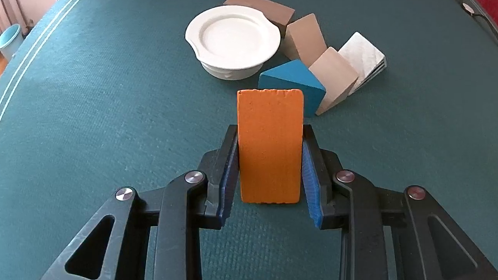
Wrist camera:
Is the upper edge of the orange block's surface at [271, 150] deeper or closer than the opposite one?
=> Closer.
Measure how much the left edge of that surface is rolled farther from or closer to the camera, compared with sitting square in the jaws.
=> Closer by 1 degree.
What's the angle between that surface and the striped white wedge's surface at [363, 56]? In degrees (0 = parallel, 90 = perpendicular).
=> 34 degrees.
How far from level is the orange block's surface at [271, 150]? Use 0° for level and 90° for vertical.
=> 45 degrees.
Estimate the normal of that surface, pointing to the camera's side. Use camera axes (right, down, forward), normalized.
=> (-0.06, 0.36, -0.93)
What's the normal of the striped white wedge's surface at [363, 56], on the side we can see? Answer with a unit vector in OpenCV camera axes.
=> (-0.57, 0.07, -0.82)
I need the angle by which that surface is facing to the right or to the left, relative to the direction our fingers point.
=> Left by 32 degrees.
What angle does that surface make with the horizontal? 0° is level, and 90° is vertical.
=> 46 degrees.
